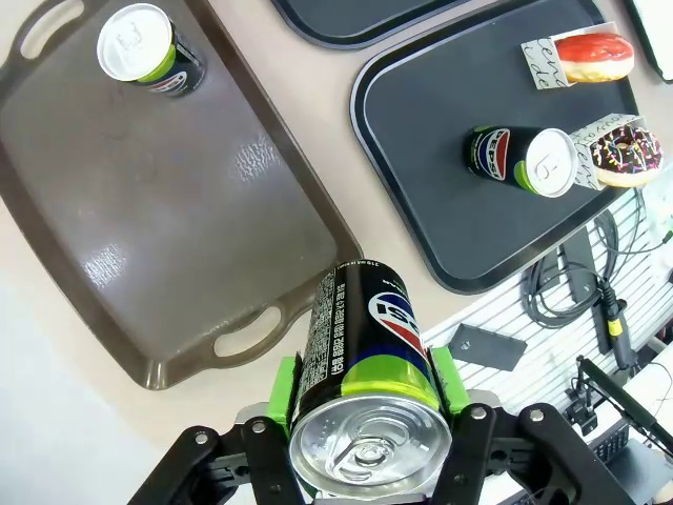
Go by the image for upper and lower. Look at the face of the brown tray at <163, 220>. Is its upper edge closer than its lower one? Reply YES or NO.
YES
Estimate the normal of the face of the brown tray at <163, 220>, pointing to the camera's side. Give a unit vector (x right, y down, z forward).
(0.11, 0.32, -0.94)
